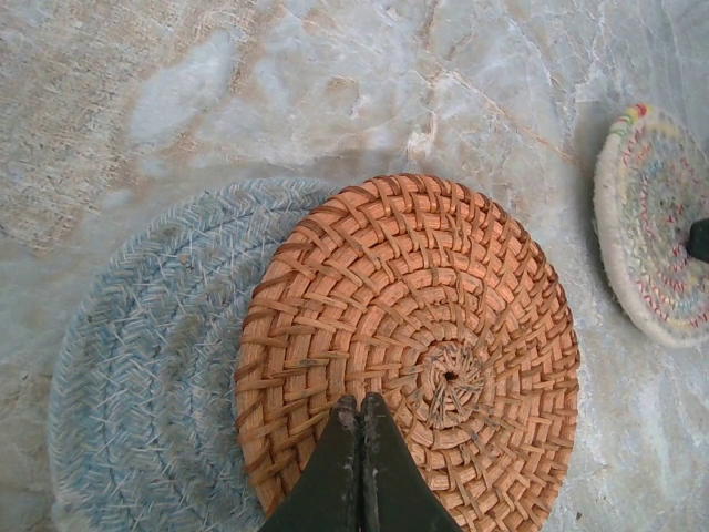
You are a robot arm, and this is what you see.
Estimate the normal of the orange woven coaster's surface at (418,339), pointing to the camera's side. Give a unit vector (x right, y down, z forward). [0.48, -0.10, -0.87]
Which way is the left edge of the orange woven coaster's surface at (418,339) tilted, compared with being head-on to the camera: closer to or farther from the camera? closer
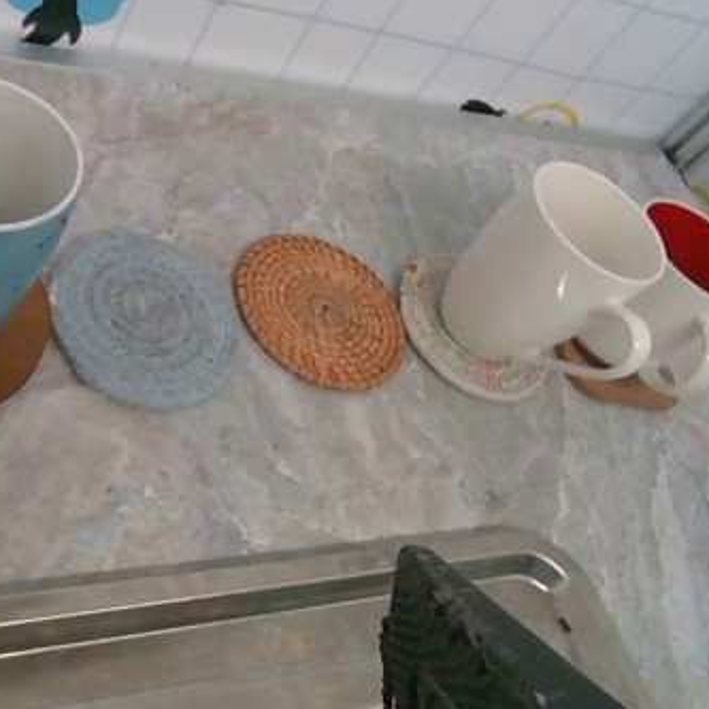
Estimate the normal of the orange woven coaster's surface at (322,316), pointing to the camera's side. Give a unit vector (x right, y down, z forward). [0.50, -0.54, -0.68]
